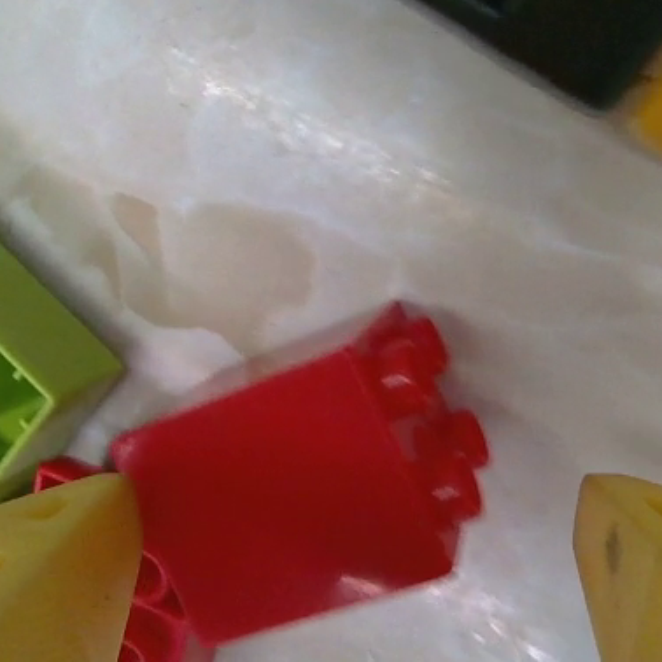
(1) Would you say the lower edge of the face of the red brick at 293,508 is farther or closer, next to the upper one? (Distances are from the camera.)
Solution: farther
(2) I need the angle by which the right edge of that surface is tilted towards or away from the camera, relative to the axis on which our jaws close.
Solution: towards the camera by 17 deg
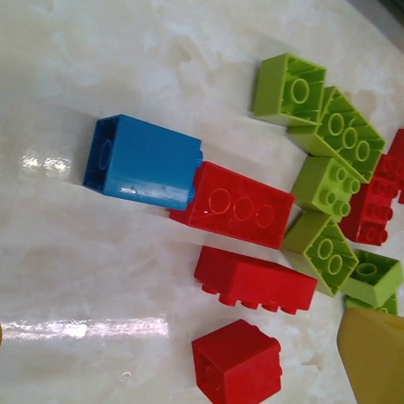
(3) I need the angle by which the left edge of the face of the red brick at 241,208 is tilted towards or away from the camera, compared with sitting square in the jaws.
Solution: towards the camera by 27 deg
